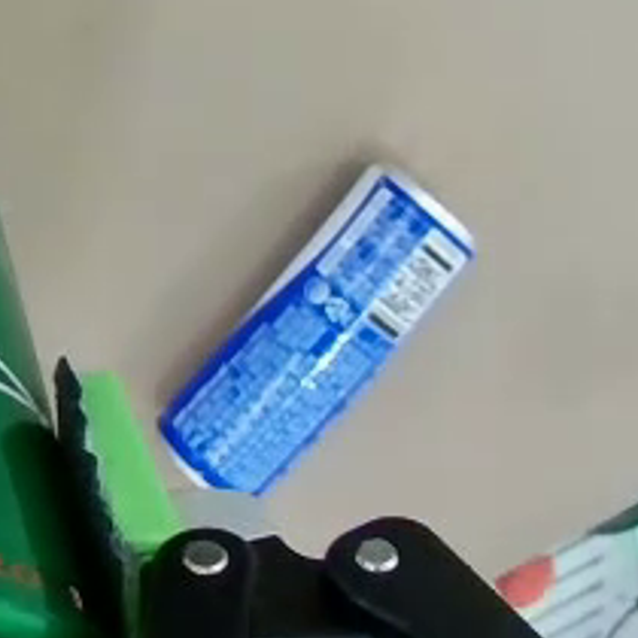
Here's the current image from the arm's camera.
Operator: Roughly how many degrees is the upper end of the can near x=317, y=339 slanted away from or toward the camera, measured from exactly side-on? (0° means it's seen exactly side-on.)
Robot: Toward by 3 degrees
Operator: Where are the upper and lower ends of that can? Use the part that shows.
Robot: x=433, y=196 and x=195, y=477
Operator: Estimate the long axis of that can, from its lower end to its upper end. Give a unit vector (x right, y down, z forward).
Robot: (0.65, -0.76, -0.04)
